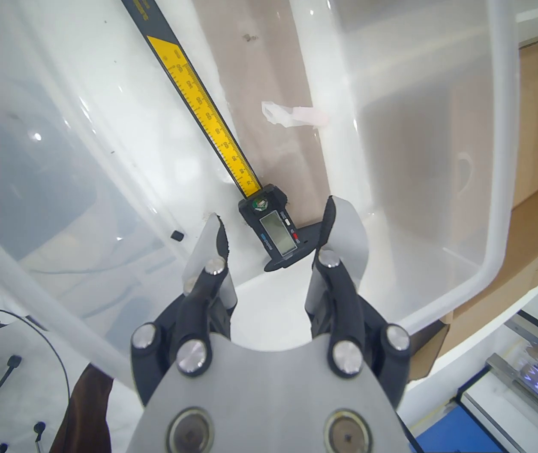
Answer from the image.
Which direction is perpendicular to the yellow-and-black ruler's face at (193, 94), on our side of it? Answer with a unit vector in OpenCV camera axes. x=0.23, y=0.38, z=-0.90
